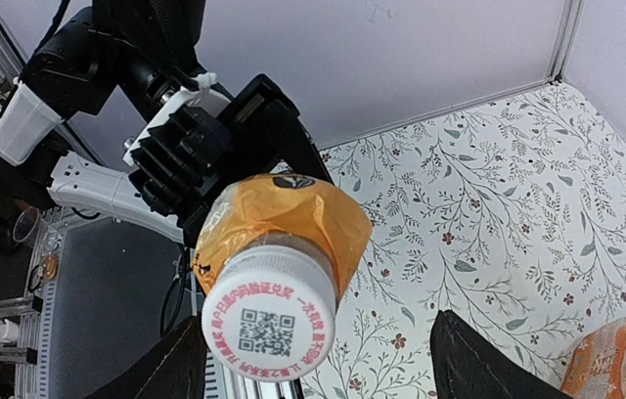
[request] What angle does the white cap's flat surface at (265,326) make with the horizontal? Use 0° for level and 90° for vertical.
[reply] 41 degrees.
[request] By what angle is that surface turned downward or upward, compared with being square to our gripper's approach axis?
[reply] 25 degrees upward.
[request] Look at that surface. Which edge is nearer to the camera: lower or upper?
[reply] The upper edge.
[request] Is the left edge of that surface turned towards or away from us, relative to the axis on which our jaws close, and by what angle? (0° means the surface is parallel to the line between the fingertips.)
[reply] 1 degree towards us.
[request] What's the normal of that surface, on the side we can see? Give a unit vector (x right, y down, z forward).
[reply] x=0.01, y=0.11, z=-0.99
